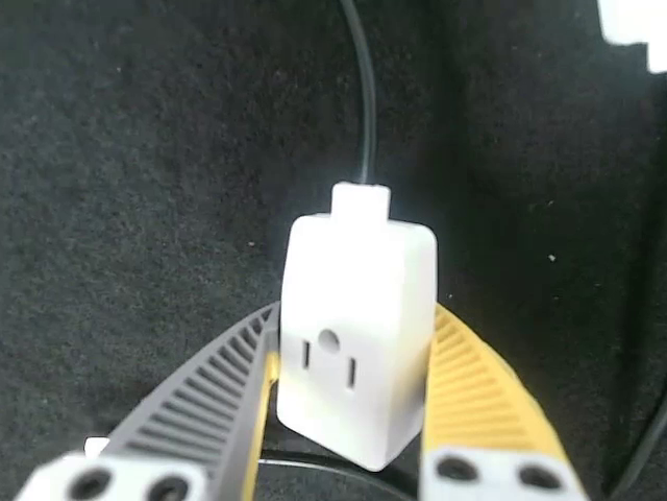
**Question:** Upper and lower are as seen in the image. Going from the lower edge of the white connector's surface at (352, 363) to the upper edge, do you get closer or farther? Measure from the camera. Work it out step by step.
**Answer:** Normal (right, down, forward): [-0.44, 0.12, -0.89]
Result: closer

